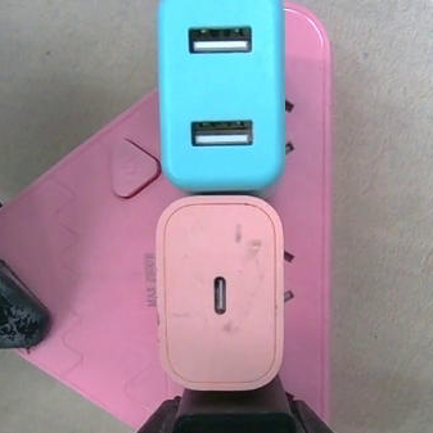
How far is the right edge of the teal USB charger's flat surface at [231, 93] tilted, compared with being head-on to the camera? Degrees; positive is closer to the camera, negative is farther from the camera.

2

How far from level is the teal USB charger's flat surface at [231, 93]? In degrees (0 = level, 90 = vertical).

11 degrees

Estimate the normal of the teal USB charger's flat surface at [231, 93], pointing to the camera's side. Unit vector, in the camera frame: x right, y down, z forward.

[-0.06, -0.03, -1.00]

